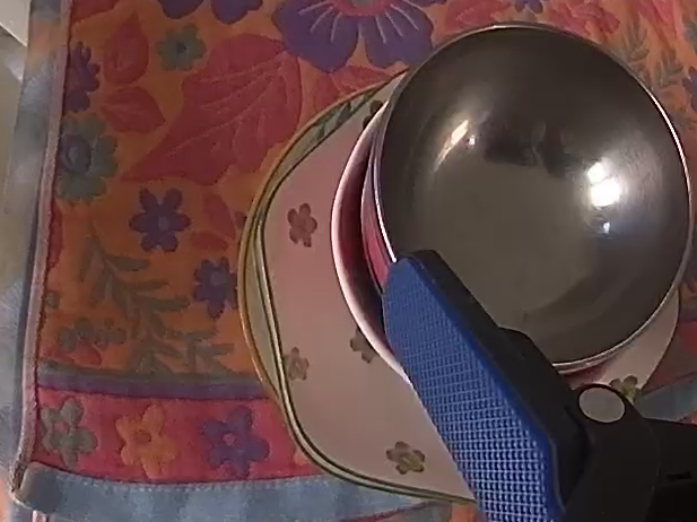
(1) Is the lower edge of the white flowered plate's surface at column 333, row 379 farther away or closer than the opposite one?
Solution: Closer
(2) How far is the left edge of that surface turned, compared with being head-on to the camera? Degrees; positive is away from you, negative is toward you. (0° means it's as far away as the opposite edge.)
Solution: -24
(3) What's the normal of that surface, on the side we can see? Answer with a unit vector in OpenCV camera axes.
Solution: [0.40, -0.39, -0.83]
